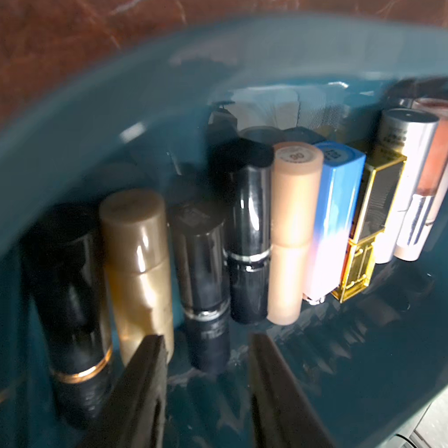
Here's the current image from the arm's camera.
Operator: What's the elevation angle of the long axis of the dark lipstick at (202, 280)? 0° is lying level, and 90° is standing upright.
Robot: 3°.
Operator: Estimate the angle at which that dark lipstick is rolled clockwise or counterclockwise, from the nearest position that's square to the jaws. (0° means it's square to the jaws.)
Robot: 4° counterclockwise.
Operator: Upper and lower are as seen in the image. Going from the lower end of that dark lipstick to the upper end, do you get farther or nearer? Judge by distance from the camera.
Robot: Nearer.
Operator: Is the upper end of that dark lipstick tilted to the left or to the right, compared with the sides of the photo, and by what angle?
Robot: 6° to the left.
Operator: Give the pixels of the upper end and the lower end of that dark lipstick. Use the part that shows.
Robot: (194, 199) and (212, 375)
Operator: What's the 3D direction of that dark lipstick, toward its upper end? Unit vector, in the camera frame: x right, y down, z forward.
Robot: x=-0.05, y=-0.83, z=-0.56
